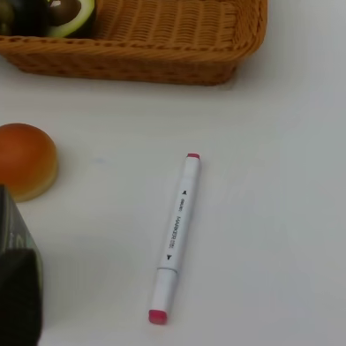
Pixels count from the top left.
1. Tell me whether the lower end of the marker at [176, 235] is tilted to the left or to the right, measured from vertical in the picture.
to the left
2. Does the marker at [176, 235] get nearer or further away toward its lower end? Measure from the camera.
nearer
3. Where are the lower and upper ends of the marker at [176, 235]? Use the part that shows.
[156, 324] and [195, 153]
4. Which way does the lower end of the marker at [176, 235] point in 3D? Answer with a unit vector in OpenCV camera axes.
[-0.19, 0.75, -0.63]
